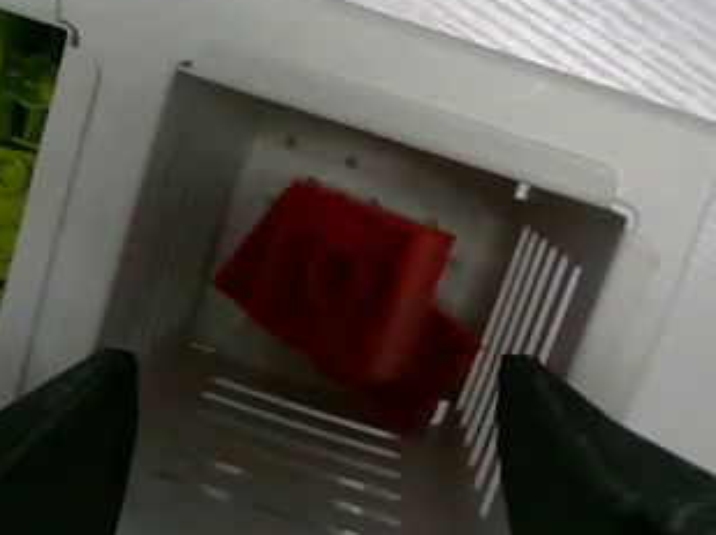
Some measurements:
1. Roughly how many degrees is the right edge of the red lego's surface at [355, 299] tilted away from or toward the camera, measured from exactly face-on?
23° toward
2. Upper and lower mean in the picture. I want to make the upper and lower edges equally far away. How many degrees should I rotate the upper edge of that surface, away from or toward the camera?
turn it 2° toward the camera
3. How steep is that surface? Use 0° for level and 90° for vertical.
23°
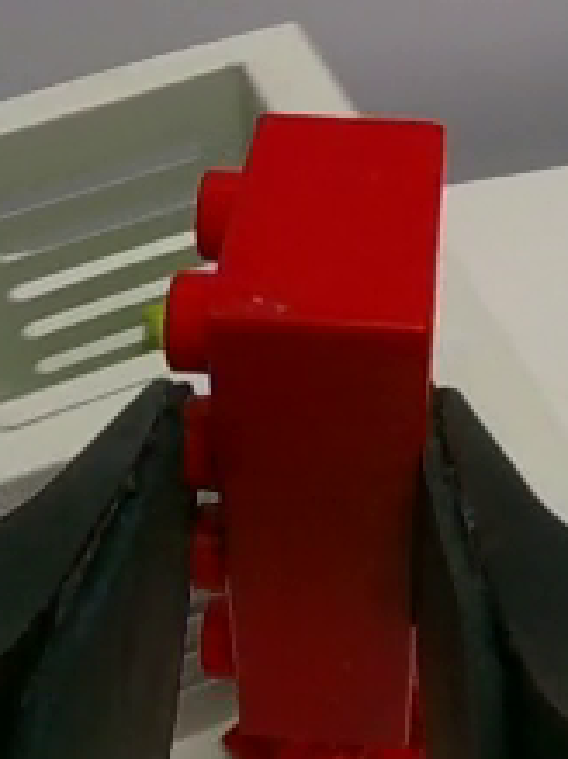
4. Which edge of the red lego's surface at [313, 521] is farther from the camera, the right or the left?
left
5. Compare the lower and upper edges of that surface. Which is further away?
lower
